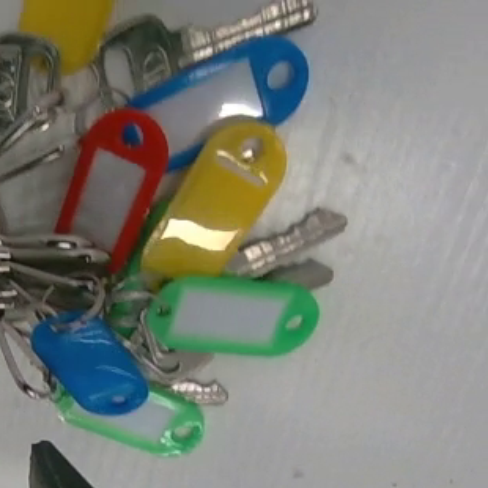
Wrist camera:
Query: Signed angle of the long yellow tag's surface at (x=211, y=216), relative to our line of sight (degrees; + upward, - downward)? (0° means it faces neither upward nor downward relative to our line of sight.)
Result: -5
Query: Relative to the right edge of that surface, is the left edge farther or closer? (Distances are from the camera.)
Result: closer
